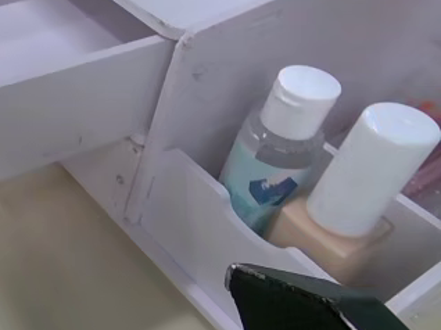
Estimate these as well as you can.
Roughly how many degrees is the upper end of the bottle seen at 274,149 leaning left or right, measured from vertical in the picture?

29 degrees right

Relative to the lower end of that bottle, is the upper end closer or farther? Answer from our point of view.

closer

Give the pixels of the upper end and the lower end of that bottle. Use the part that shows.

318,69 and 235,221

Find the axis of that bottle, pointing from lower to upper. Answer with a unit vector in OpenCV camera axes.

[0.35, -0.80, -0.49]

